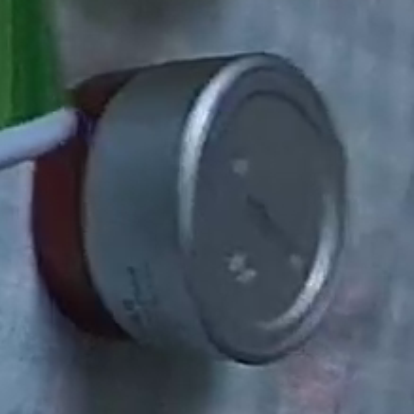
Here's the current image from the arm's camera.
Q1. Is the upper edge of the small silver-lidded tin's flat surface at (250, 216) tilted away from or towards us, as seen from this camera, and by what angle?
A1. 6° towards

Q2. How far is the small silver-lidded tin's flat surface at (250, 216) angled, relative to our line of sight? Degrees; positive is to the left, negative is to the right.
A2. -50

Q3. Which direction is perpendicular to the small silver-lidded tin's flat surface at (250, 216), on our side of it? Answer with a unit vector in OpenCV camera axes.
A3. x=0.74, y=0.05, z=-0.67

